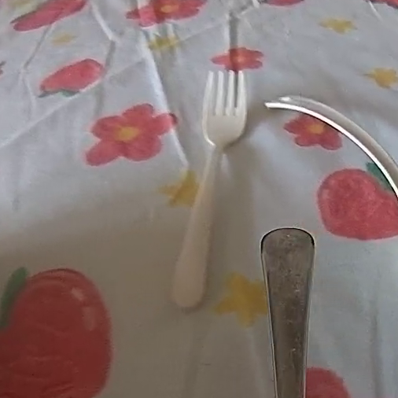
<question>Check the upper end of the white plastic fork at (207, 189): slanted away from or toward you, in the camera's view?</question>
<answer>away</answer>
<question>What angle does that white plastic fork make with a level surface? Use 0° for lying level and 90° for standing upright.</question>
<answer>0°</answer>
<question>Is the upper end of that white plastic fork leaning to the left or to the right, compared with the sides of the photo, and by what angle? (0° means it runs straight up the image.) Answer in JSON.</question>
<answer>{"direction": "right", "degrees": 13}</answer>
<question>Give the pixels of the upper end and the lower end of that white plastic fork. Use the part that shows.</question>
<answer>(236, 72) and (182, 308)</answer>
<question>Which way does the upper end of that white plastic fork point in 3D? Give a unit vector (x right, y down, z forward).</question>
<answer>[0.16, -0.74, 0.66]</answer>
